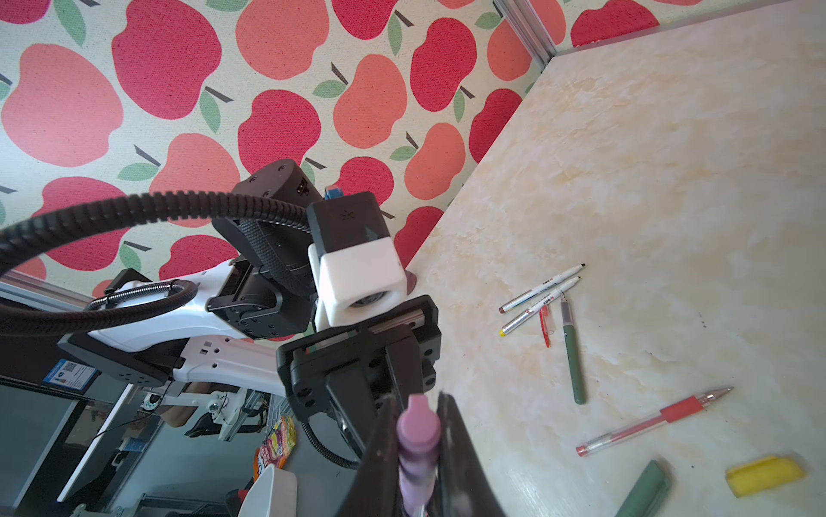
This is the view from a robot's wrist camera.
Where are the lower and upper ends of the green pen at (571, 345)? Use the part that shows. (581, 404) and (562, 292)
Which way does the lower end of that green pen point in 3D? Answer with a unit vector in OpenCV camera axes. (-0.15, 0.82, -0.56)
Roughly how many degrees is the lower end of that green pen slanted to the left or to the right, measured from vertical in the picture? right by 9 deg
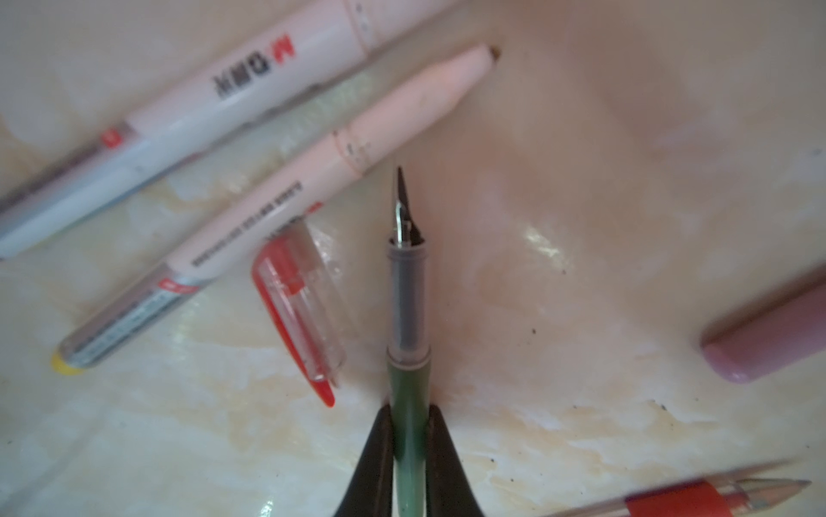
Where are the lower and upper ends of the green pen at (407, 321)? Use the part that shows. (411, 516) and (404, 167)
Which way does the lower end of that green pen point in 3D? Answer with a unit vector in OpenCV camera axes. (0.01, 0.94, 0.35)
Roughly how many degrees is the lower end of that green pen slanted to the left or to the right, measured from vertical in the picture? right by 1 deg
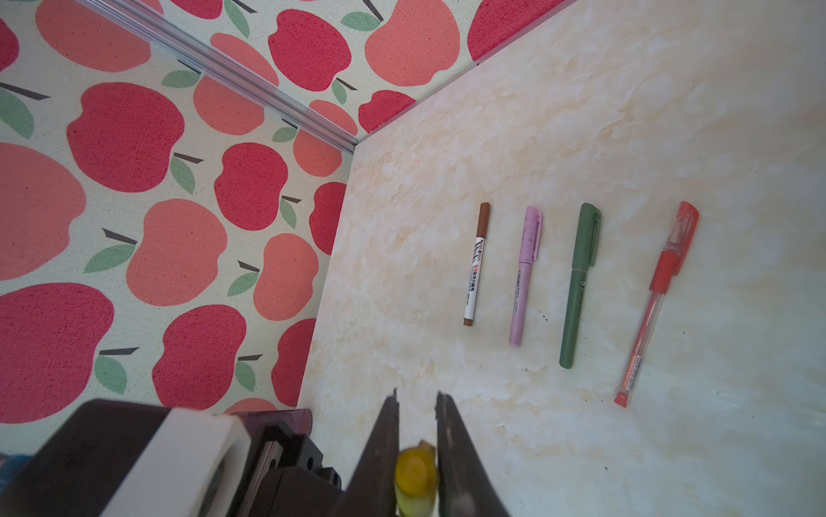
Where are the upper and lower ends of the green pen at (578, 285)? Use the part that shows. (593, 203) and (563, 367)
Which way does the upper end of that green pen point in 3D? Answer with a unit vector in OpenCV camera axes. (0.25, -0.97, 0.07)
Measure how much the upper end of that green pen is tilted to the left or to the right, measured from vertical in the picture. right by 10 deg
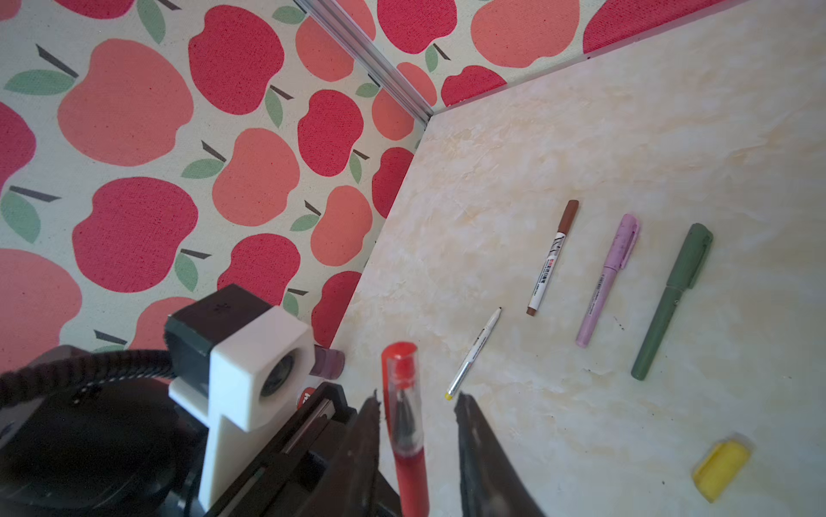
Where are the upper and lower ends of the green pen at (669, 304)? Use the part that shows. (706, 225) and (634, 378)
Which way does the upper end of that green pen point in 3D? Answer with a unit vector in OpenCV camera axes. (0.48, -0.88, -0.01)
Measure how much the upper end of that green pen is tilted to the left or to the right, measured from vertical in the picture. right by 25 deg
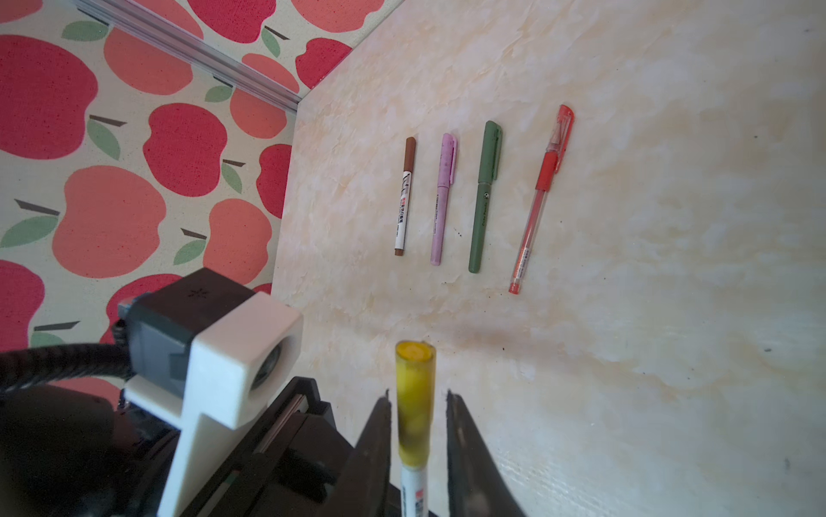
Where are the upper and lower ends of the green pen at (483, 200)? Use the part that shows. (495, 121) and (472, 272)
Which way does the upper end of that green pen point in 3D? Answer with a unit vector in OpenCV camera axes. (0.17, -0.99, 0.00)
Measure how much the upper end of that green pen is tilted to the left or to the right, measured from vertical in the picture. right by 9 deg
